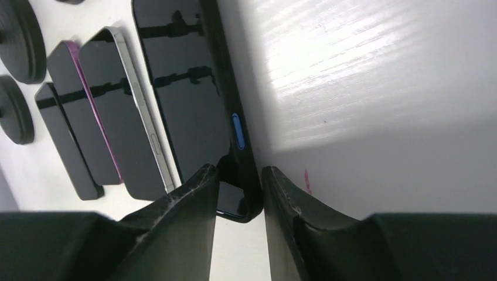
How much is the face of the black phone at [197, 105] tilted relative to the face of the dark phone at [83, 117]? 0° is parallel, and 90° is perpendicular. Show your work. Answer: Normal (right, down, forward): x=-0.60, y=0.28, z=-0.75
Other normal: x=-0.55, y=0.31, z=-0.77
Result: 4°
